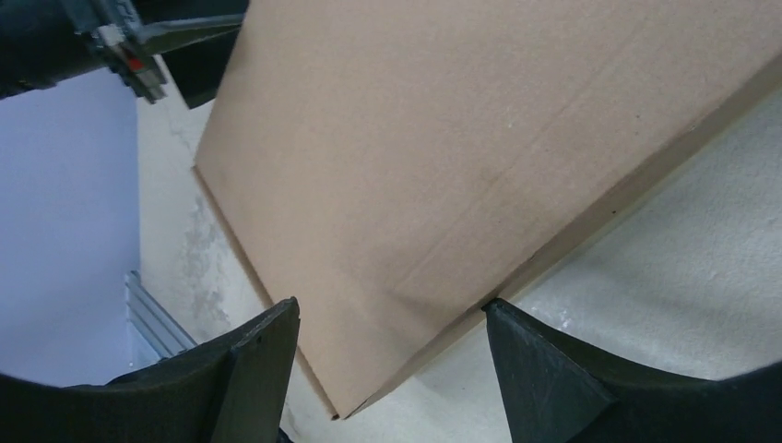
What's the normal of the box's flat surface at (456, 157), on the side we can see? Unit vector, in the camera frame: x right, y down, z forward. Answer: x=-0.64, y=0.11, z=-0.76
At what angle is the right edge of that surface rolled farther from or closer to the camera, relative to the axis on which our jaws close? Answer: Closer by 39 degrees
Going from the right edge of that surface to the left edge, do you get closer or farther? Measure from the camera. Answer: Farther
